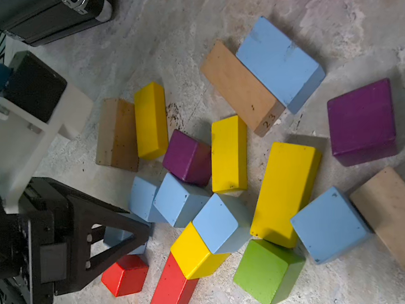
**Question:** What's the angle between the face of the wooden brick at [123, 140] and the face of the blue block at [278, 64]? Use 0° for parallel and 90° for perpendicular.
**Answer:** 89°

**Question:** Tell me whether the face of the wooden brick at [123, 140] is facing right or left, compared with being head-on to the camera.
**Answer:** right

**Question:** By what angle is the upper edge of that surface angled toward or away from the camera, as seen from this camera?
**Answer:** 0°

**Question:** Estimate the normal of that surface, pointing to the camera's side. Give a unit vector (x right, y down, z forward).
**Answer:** (0.74, 0.04, -0.67)

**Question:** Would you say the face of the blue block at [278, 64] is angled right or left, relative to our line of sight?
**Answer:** left

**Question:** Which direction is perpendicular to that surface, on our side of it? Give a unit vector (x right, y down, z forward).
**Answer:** (-0.64, -0.22, -0.74)

